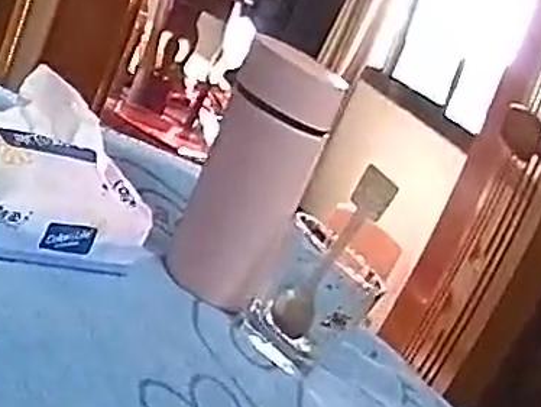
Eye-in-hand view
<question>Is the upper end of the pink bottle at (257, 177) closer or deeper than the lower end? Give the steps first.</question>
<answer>Ends: upper (302, 53); lower (204, 300)
Axis, lower to upper (right, down, forward): [0.43, -0.86, -0.26]
Result: Closer</answer>
